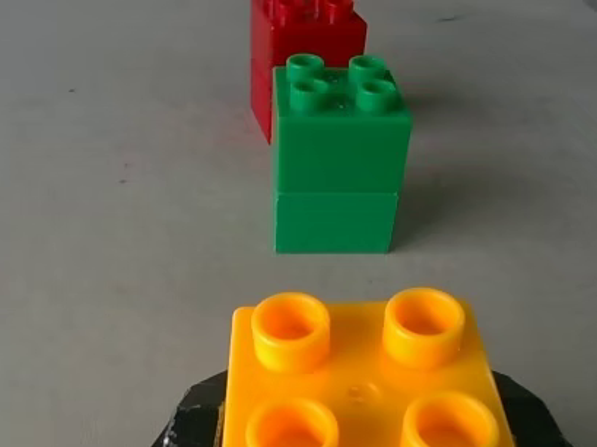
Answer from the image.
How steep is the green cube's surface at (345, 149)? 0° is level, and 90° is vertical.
84 degrees
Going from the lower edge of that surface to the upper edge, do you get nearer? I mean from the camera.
yes
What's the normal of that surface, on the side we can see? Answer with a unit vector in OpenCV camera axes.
[0.04, 0.47, -0.88]
